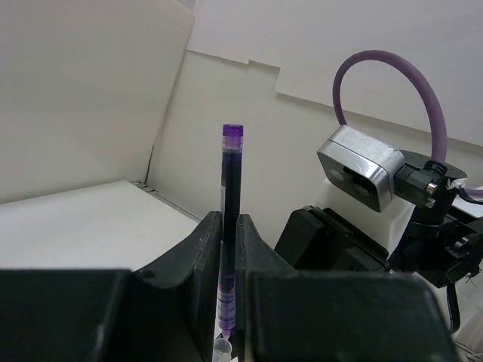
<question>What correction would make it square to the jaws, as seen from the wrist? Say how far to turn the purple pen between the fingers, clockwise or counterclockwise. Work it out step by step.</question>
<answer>Ends: upper 234,124; lower 224,338
Axis, lower to upper (right, down, forward): (0.06, -0.96, -0.29)
Fingers: (0.00, -0.76, 0.65)
Result: turn it 4° CCW</answer>
